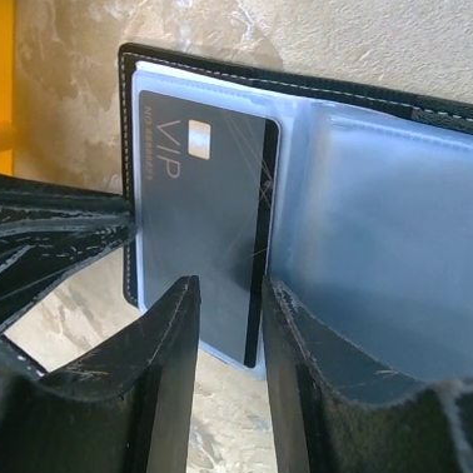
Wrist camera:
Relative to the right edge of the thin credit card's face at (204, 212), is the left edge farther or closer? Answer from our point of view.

Farther

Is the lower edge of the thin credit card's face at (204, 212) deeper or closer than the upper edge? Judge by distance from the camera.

Deeper

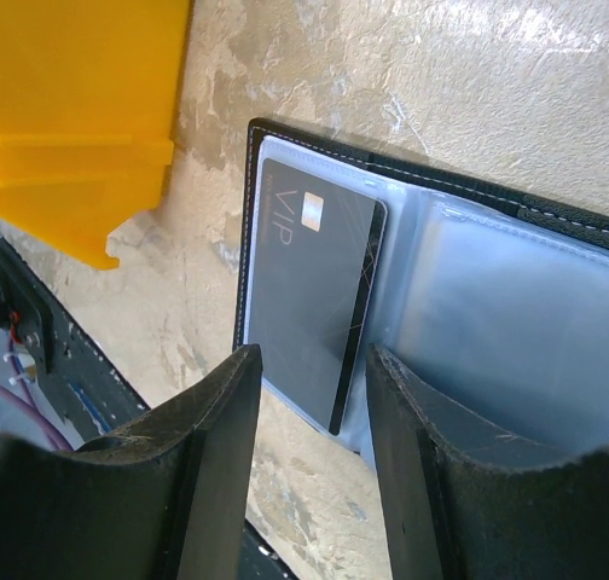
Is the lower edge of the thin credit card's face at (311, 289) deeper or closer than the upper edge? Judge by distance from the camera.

Deeper

